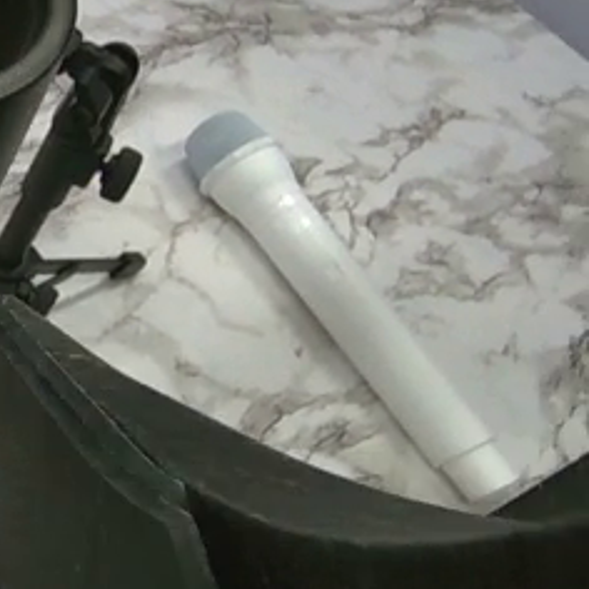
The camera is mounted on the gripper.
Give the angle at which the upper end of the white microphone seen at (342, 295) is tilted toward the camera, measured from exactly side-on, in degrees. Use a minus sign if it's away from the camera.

-7

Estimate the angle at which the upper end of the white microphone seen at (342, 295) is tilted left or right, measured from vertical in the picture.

left by 38 degrees

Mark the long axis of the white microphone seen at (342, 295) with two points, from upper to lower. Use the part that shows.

(205, 121) and (501, 498)

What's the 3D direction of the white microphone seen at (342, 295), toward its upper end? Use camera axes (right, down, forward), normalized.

[-0.56, -0.82, 0.15]

